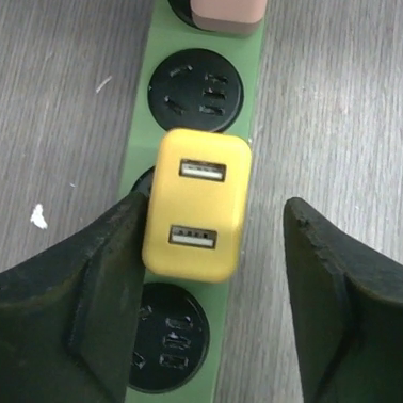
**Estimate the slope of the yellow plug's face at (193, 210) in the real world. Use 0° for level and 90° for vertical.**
8 degrees

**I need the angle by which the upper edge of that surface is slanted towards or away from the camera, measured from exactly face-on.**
Towards by 3 degrees

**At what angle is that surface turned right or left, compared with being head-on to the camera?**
Left by 8 degrees

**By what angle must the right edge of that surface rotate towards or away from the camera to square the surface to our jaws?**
Turn it away from the camera by 4 degrees

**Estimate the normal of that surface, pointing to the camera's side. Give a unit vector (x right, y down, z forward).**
(-0.12, 0.04, -0.99)

